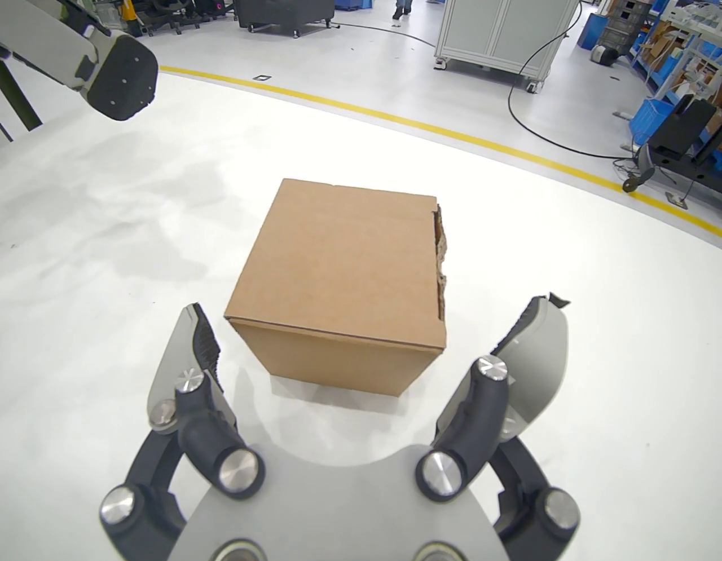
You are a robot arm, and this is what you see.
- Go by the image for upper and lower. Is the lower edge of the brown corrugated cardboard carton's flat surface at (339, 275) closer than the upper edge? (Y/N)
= Y
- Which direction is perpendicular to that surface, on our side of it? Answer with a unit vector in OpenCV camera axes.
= x=0.02, y=-0.55, z=-0.84
